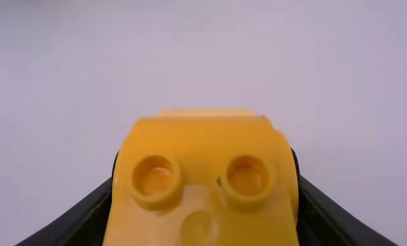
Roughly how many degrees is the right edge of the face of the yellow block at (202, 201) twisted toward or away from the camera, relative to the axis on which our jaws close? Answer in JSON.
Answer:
{"direction": "away", "degrees": 1}
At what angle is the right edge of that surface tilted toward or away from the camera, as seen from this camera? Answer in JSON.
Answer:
{"direction": "none", "degrees": 0}
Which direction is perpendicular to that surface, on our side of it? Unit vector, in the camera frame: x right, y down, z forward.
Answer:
(0.01, -0.41, -0.91)
